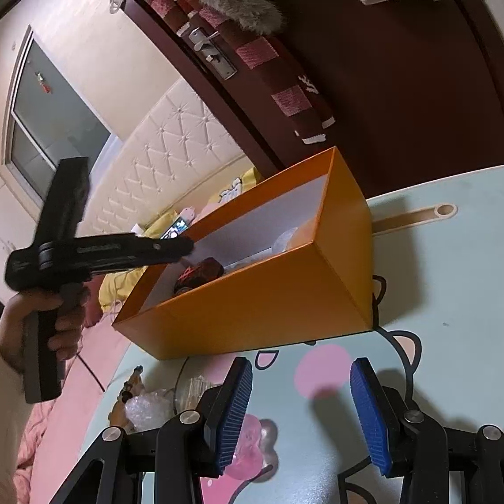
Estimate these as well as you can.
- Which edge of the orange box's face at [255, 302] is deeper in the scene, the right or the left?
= the left edge
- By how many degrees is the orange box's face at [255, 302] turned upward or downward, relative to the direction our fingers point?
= downward by 36 degrees
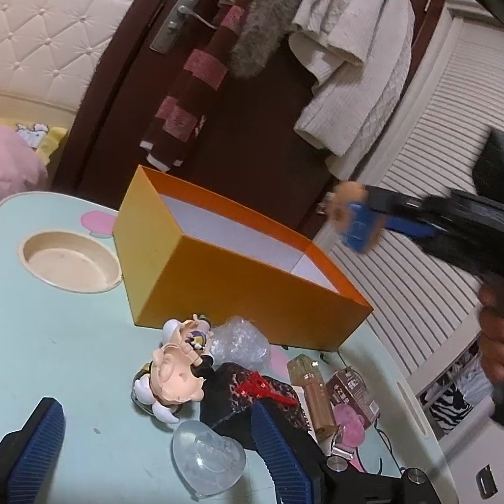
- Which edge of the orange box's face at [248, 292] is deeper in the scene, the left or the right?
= the right edge
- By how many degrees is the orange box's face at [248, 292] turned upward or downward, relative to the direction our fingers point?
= downward by 33 degrees
